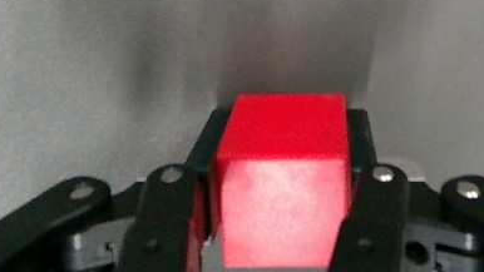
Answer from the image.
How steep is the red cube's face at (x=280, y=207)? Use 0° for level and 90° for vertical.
16 degrees

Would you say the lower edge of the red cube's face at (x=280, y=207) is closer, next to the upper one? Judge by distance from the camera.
no

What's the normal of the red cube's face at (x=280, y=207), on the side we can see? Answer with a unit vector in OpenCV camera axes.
(-0.09, 0.39, -0.92)

